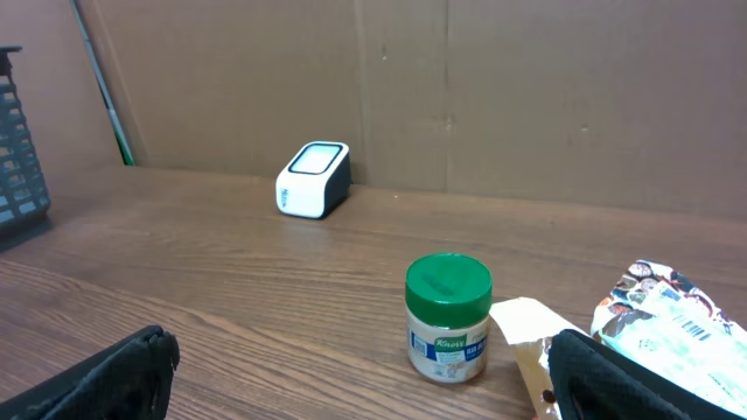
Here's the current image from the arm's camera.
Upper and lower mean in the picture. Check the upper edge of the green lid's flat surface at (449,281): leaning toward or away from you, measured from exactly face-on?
away
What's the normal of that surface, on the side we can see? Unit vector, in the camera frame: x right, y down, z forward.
x=-0.11, y=-0.88, z=-0.47
